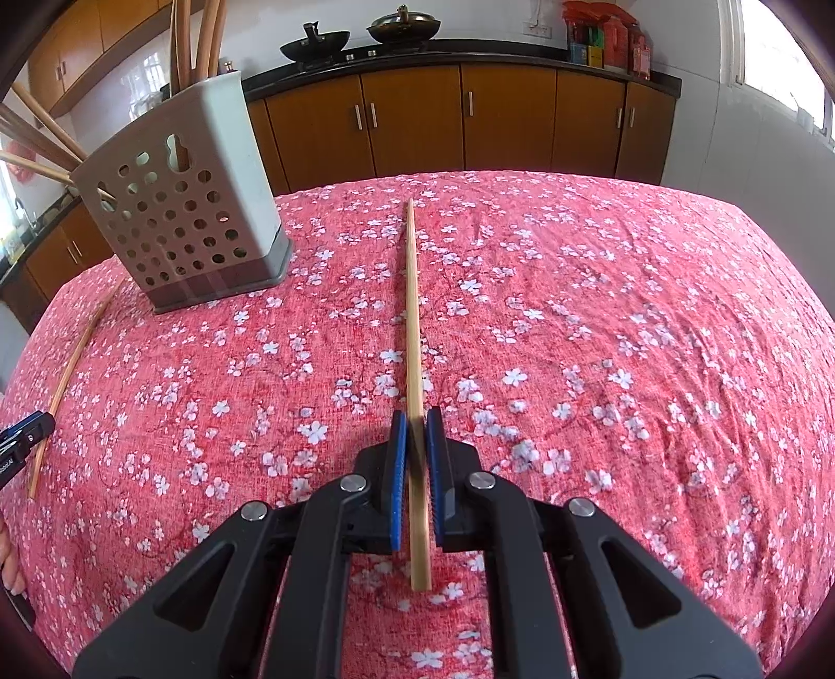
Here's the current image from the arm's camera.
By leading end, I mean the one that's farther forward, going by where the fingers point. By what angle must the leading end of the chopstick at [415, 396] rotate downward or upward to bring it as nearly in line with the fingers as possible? Turn it downward by 36°.
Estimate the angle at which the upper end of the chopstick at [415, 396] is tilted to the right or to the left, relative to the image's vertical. To the left by 2°.
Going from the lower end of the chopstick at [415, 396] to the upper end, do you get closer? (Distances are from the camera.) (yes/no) No.
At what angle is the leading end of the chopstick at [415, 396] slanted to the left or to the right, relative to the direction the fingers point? To the left by 2°.
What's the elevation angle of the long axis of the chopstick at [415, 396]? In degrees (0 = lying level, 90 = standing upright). 1°.
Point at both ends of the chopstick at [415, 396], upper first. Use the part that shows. [410, 198] and [421, 591]
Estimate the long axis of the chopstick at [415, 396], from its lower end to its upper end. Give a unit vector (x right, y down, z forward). [-0.03, -0.77, 0.64]
